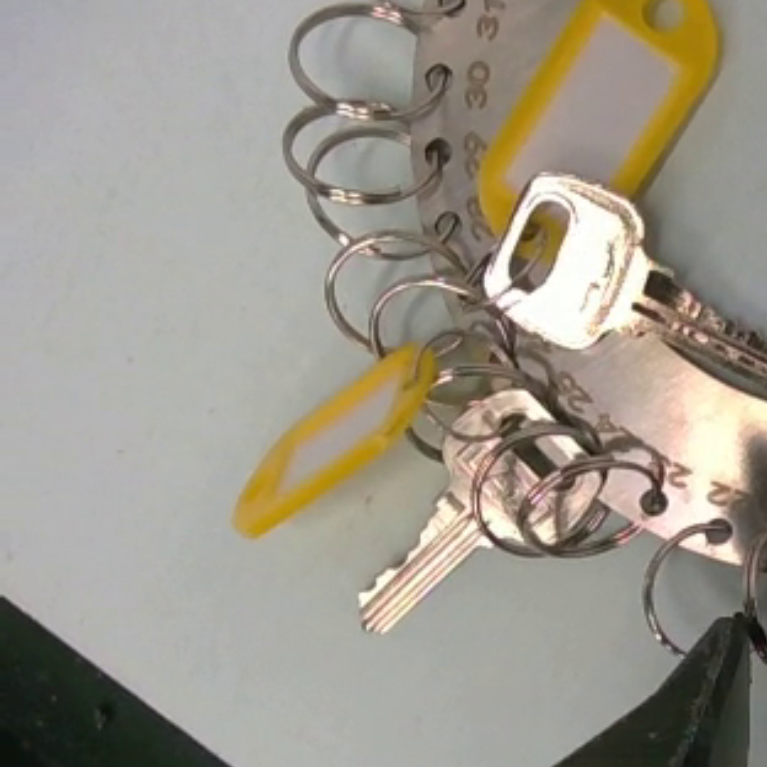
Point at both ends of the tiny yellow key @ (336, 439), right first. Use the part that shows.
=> (435, 359) and (231, 524)
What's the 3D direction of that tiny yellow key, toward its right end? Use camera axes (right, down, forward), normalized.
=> x=0.62, y=-0.54, z=-0.57
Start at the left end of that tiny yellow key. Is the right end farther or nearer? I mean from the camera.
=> Nearer.
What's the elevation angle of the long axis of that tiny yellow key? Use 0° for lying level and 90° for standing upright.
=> 12 degrees.
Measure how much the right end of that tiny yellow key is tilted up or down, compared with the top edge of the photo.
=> 39 degrees up.
